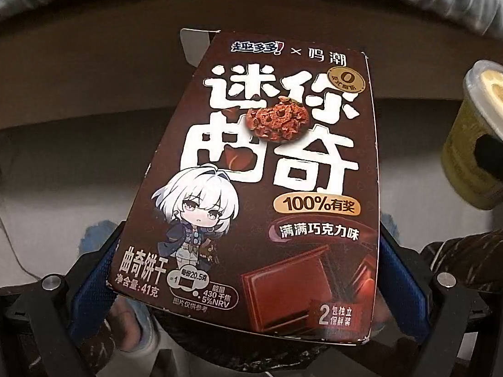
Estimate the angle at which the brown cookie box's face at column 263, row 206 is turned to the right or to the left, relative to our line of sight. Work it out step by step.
Normal (right, down, forward): x=0.02, y=-0.45, z=-0.89
Result: right by 3°
